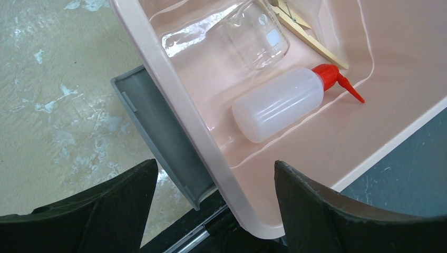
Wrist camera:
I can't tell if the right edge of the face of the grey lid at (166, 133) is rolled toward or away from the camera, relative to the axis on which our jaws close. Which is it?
Away.
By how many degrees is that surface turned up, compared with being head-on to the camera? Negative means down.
-5
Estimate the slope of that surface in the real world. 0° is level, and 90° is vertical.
12°.
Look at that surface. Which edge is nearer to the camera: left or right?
Left.
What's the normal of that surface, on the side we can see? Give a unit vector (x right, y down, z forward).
[0.49, 0.06, -0.87]
